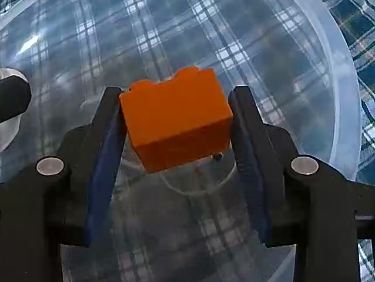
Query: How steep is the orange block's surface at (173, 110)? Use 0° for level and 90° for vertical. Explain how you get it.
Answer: Normal (right, down, forward): (-0.10, -0.30, -0.95)
Up: (-0.32, -0.41, -0.85)
Result: 15 deg.
